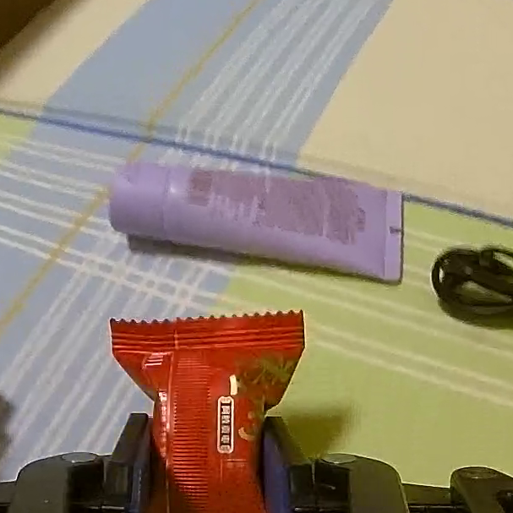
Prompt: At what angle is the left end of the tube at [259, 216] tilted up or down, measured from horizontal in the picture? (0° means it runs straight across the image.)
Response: 8° up.

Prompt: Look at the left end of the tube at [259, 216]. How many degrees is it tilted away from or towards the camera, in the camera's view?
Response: 1° towards.

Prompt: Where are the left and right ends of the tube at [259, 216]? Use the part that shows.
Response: [110, 197] and [407, 237]

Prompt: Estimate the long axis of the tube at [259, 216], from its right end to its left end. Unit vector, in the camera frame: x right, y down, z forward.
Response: [-0.99, -0.13, -0.01]

